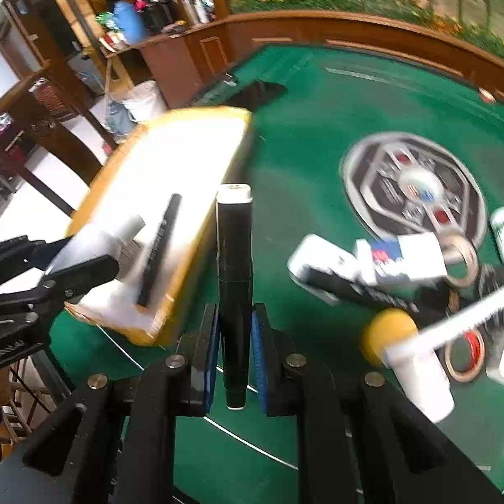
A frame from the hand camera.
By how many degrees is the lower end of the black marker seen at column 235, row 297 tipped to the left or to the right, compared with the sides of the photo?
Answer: 0 degrees
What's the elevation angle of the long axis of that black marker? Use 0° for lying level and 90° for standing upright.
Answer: 48 degrees
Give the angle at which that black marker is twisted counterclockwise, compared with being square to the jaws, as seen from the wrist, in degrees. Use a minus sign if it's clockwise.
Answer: 0
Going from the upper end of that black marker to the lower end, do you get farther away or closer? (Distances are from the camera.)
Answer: Farther away
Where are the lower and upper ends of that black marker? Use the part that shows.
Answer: column 236, row 410 and column 234, row 184
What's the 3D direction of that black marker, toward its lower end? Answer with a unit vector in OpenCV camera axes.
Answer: x=-0.02, y=0.93, z=0.38
